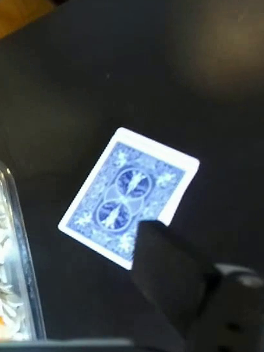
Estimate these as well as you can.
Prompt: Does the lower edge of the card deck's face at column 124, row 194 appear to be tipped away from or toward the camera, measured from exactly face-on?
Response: toward

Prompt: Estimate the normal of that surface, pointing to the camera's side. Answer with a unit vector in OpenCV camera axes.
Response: x=-0.04, y=-0.25, z=-0.97

